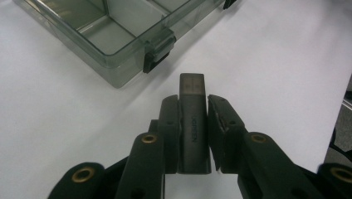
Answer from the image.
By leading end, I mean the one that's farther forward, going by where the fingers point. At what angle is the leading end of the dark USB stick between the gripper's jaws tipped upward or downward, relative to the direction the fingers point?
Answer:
up by 46°
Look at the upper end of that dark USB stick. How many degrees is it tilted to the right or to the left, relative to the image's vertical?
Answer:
left by 2°
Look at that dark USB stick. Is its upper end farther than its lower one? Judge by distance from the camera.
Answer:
yep
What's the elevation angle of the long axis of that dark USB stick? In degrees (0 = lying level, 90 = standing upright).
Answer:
1°
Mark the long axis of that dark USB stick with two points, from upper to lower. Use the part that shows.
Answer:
(192, 73) and (195, 173)
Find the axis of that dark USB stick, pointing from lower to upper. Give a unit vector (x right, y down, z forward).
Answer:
(0.01, -0.90, 0.44)
